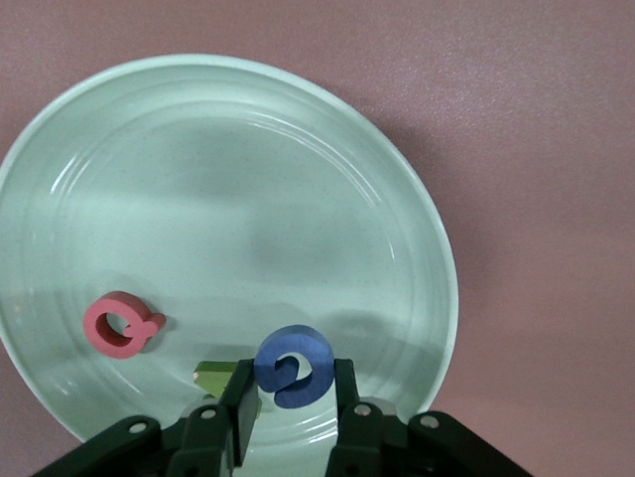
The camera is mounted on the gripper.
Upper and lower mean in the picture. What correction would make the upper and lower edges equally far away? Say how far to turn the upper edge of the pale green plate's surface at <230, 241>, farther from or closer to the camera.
turn it 17° farther from the camera
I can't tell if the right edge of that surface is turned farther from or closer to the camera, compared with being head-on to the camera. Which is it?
closer to the camera
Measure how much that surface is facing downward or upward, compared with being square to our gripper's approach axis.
10° downward
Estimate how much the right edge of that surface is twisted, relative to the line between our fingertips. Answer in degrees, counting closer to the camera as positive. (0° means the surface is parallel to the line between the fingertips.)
7
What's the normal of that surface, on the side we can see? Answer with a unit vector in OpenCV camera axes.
x=-0.11, y=0.28, z=-0.95
